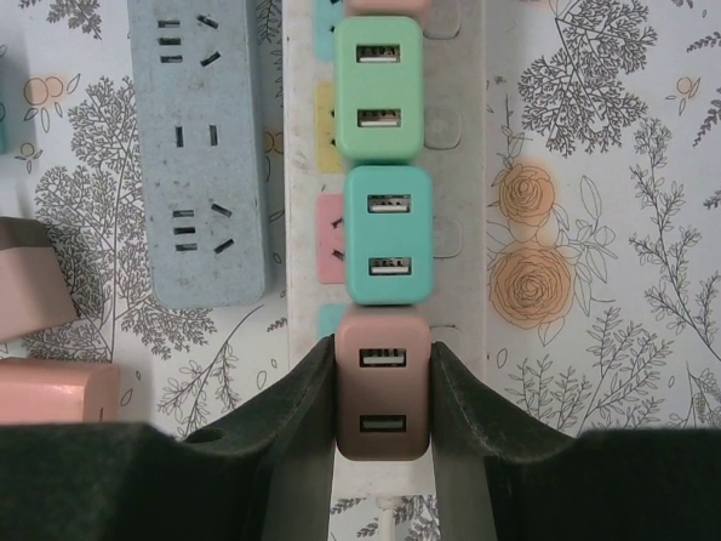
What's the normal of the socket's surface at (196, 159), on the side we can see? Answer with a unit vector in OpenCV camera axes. [0.01, 0.02, -1.00]
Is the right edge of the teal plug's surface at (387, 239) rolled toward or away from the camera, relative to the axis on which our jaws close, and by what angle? away from the camera by 5 degrees
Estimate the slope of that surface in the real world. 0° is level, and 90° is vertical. 1 degree
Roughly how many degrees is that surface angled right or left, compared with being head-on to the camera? right by 4 degrees
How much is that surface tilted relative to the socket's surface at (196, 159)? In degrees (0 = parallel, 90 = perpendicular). 1 degree
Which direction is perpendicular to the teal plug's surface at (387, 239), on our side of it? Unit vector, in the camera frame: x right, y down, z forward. [0.01, 0.03, -1.00]
